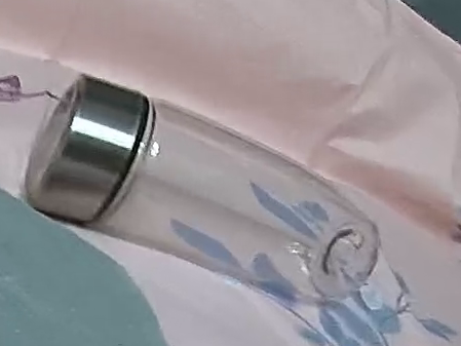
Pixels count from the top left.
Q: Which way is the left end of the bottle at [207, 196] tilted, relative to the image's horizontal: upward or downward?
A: Up.
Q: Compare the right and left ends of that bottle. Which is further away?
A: Right.
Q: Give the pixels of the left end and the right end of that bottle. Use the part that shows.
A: [38, 133] and [367, 279]
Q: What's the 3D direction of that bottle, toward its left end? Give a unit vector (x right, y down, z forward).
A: x=-0.76, y=-0.40, z=-0.50
